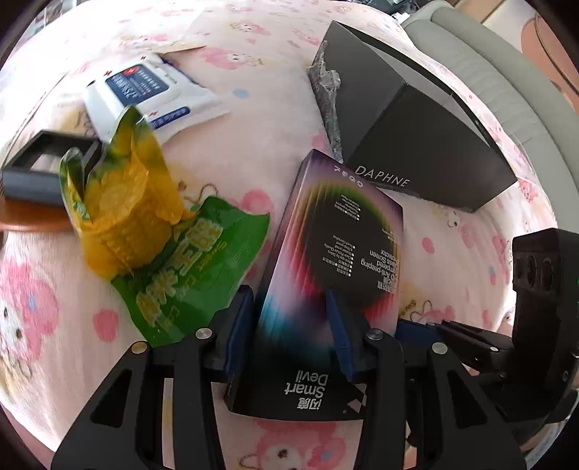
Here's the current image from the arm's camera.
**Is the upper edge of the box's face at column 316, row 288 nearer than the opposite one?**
No.

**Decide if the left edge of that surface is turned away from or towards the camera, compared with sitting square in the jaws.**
Towards the camera.

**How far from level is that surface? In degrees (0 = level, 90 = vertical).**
2 degrees.

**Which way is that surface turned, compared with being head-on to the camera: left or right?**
Right.

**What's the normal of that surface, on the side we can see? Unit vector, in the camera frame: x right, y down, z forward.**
[0.37, -0.35, -0.86]

